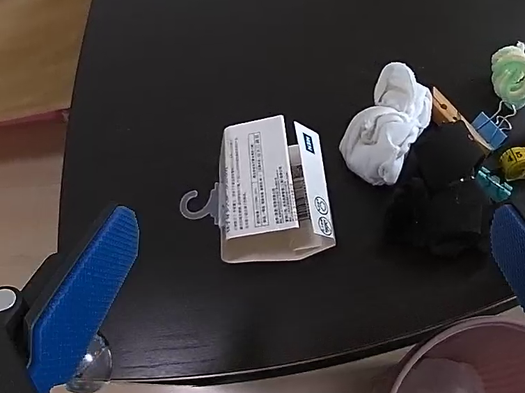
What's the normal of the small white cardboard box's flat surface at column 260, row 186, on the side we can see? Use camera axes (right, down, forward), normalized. [-0.23, -0.43, -0.87]
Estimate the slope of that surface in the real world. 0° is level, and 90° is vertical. 11 degrees
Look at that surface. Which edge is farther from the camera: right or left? left
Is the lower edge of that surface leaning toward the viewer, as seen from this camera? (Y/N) Y
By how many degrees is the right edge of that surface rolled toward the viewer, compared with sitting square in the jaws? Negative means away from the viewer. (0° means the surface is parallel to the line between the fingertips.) 8
